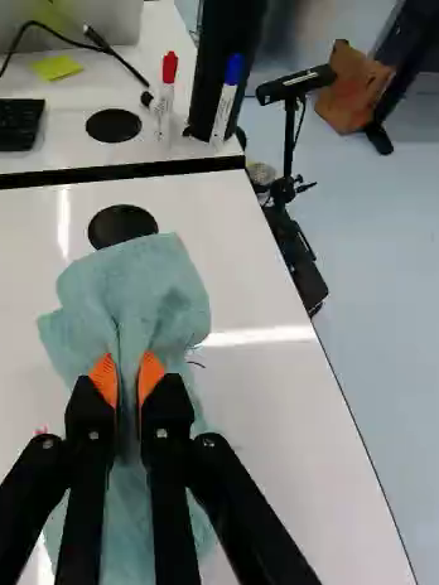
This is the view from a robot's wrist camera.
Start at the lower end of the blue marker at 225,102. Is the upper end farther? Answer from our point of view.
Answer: no
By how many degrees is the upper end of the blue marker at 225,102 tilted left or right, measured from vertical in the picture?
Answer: right by 15 degrees
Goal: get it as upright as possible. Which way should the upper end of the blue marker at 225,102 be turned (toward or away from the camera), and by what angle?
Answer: turn it toward the camera by 1 degree
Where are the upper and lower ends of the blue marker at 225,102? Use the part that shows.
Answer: 238,54 and 214,145
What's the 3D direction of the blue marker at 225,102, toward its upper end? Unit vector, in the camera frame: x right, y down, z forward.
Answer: (0.25, -0.53, -0.81)
